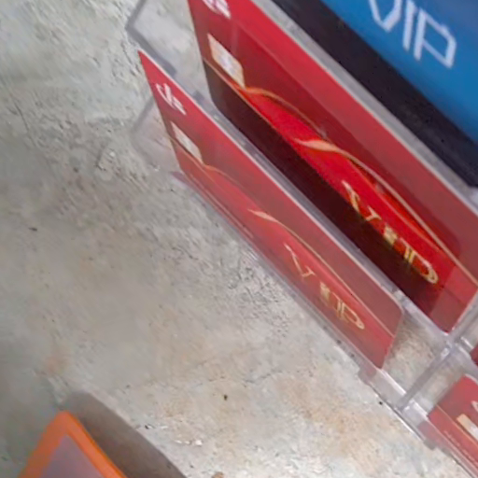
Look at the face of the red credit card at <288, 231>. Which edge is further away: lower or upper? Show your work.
Normal (right, down, forward): [-0.74, 0.63, -0.23]
Result: Lower.
